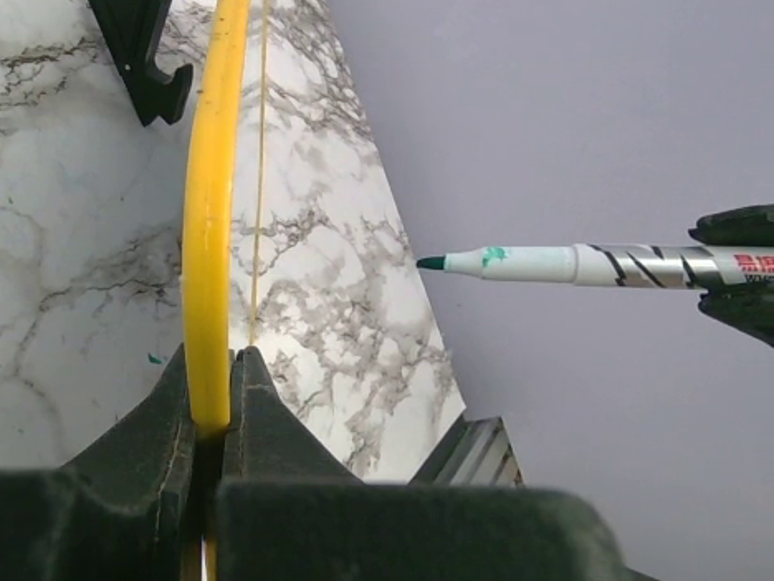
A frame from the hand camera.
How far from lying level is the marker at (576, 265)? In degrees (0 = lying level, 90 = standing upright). 65 degrees.
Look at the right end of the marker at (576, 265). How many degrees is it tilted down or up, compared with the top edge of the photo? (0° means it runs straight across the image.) 1 degree down.
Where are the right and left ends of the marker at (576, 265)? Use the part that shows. (773, 268) and (417, 262)
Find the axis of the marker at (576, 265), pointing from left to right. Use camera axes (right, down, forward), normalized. [1.00, 0.03, -0.09]
